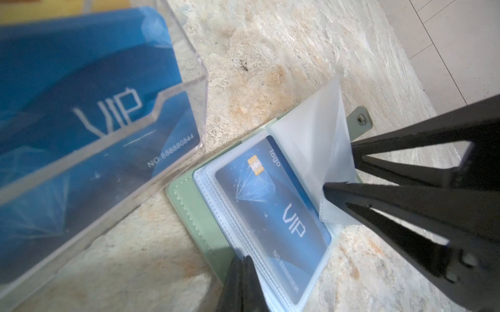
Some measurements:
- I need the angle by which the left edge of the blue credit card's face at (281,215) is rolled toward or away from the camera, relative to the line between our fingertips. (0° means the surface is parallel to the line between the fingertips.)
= toward by 26°
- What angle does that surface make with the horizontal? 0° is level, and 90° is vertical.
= 2°
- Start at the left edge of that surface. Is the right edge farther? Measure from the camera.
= yes
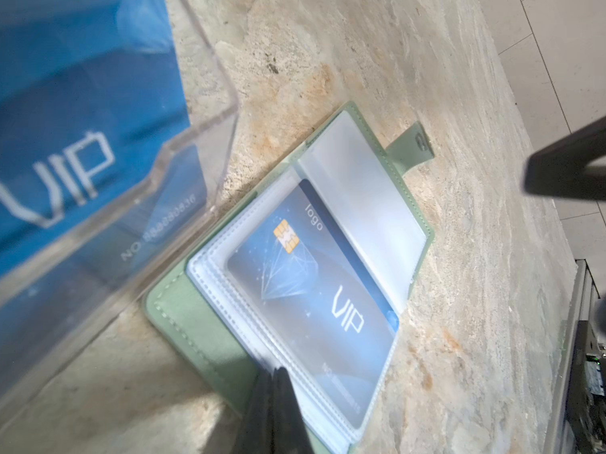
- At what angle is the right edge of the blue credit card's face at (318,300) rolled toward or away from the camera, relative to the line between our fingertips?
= away by 33°
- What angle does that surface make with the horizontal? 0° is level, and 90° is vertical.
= 2°
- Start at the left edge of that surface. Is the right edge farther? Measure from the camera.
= yes
